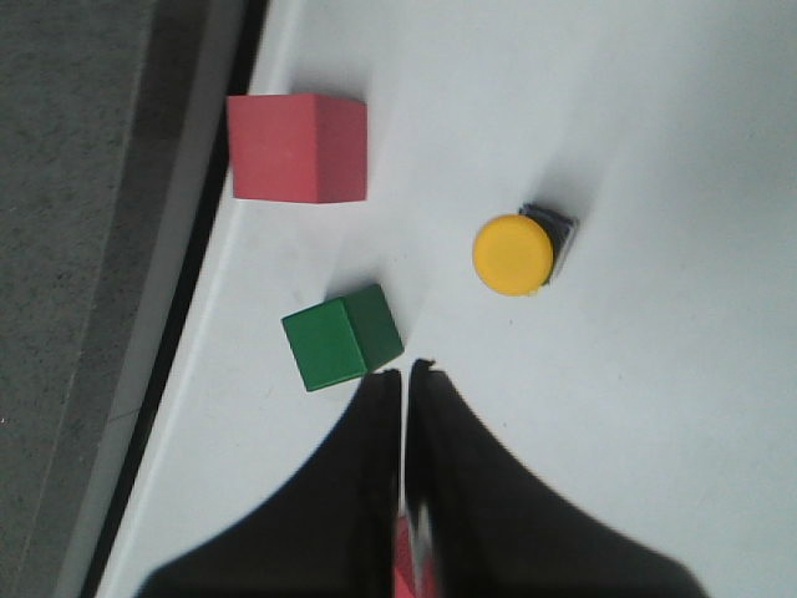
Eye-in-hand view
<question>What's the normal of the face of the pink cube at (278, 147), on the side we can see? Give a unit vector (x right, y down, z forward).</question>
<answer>x=-0.42, y=0.24, z=-0.87</answer>
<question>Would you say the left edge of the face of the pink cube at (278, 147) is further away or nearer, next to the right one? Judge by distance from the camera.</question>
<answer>Further away</answer>
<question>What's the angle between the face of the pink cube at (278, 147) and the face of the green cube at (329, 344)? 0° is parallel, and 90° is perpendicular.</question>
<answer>3°</answer>
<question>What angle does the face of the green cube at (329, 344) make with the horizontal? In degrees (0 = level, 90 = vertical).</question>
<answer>1°</answer>
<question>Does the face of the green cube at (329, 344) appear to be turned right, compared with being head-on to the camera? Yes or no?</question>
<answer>No</answer>
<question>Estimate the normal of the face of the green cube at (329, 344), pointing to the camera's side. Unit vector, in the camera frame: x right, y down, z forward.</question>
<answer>x=-0.43, y=0.19, z=-0.88</answer>
